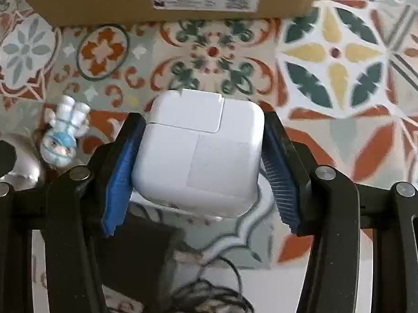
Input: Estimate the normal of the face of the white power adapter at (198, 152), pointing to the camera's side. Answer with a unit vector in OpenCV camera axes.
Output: x=0.02, y=-0.27, z=-0.96
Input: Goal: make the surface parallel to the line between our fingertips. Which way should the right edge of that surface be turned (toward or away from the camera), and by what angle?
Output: Turn it 1° away from the camera.
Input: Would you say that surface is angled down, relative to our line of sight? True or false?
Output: False.
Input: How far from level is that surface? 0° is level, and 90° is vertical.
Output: 12°.
